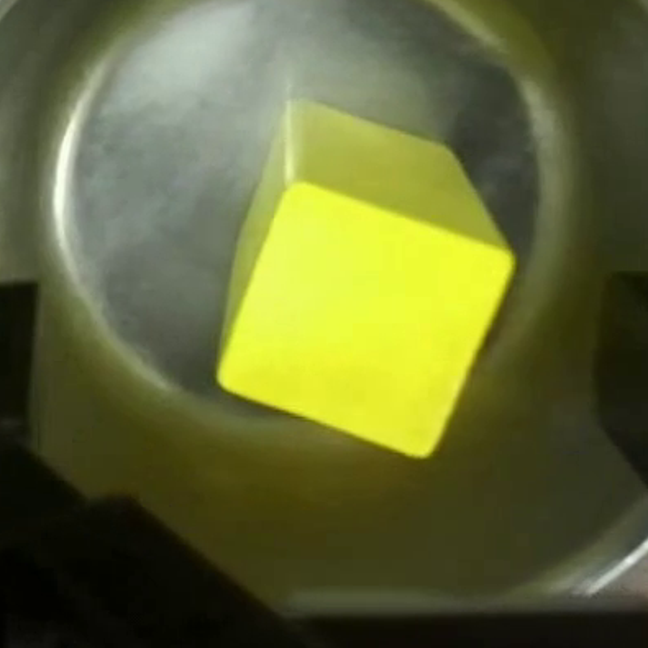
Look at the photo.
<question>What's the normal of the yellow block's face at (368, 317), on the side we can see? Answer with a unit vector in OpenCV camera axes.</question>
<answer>x=0.01, y=0.37, z=-0.93</answer>
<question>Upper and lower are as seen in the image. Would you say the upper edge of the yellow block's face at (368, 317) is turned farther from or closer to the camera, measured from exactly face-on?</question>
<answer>Closer.</answer>
